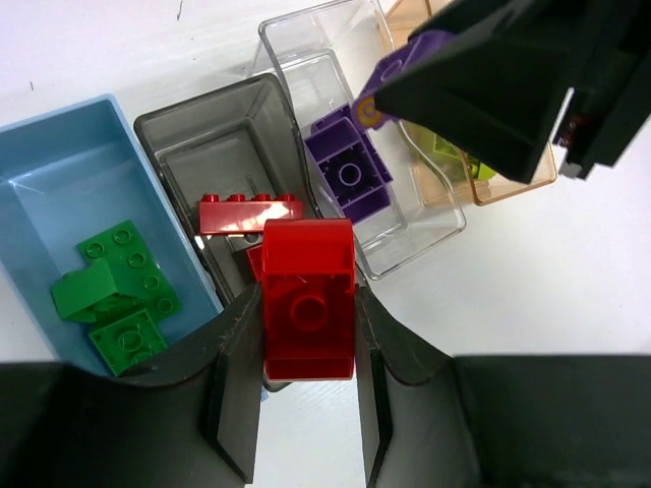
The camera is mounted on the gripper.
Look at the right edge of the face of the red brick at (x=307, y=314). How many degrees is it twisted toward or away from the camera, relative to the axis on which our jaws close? away from the camera by 5°
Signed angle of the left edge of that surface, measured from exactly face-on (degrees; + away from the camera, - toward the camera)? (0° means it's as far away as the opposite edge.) -3
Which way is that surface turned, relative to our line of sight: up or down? down
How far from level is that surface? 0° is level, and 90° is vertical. 23°
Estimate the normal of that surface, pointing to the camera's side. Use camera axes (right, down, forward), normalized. (0.08, 0.29, -0.95)
